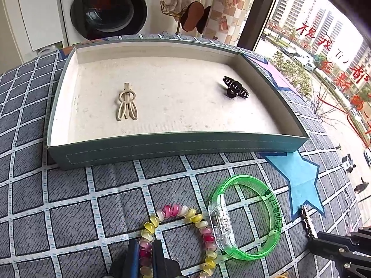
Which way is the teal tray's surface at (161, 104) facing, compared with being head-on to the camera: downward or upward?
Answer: up
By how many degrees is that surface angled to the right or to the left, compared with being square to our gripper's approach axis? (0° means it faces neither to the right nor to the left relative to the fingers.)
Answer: 4 degrees right
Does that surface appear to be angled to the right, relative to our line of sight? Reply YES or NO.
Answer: YES
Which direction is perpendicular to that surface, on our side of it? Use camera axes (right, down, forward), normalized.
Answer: (0.26, -0.60, -0.76)
